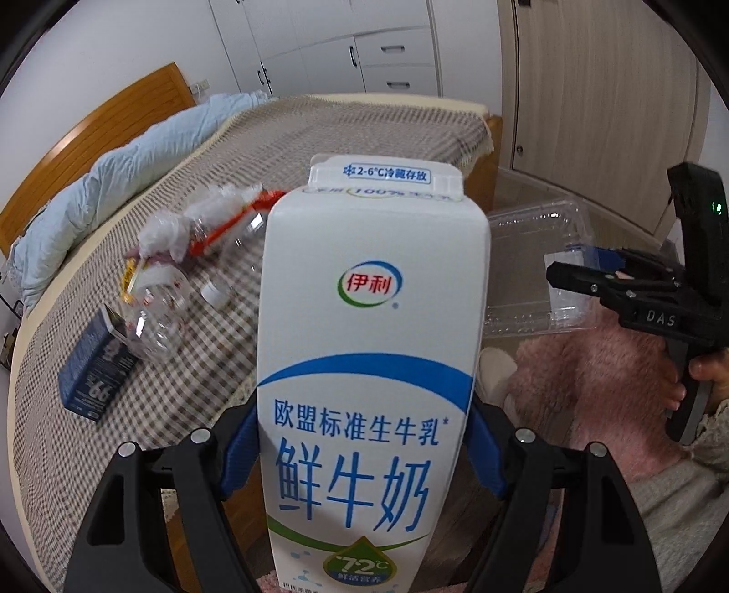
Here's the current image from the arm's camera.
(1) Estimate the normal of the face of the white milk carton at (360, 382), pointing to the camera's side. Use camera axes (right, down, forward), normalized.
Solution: (-0.09, -0.03, -1.00)
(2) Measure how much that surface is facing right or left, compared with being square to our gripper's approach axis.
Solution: 7° left
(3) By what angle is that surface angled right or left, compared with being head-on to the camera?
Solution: 6° left
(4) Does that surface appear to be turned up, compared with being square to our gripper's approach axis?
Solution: yes
